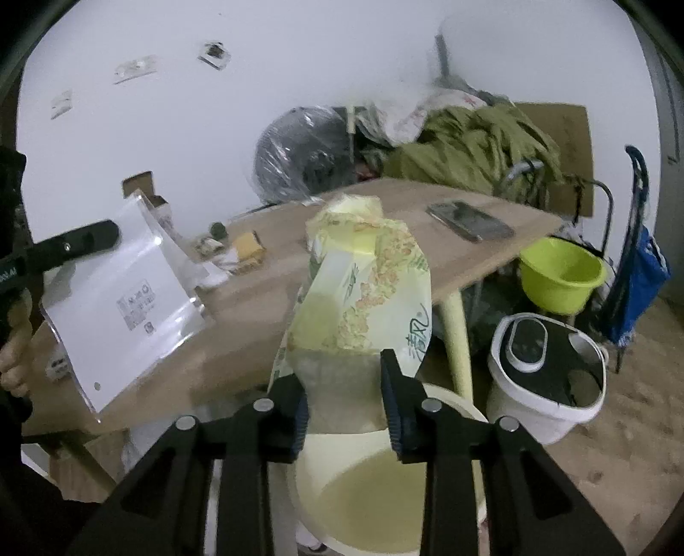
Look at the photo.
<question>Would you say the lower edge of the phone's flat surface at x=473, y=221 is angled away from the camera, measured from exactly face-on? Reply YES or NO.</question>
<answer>NO</answer>
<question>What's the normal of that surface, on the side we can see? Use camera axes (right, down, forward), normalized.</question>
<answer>(-0.17, -0.84, -0.51)</answer>
